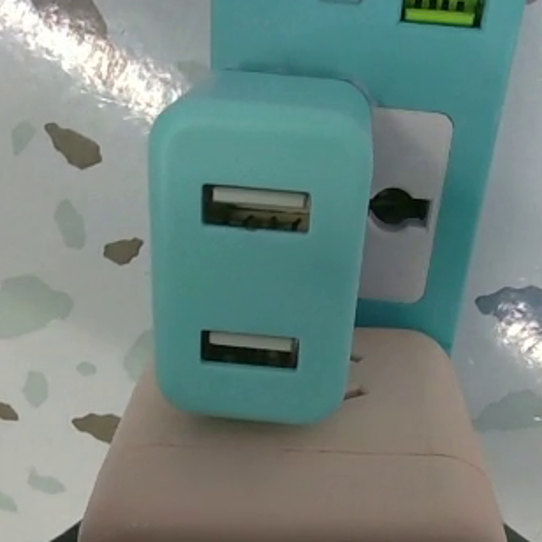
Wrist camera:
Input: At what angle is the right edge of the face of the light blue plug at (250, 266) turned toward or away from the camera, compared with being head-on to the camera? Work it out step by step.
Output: Normal (right, down, forward): [-0.11, 0.32, -0.94]
Result: 8° toward
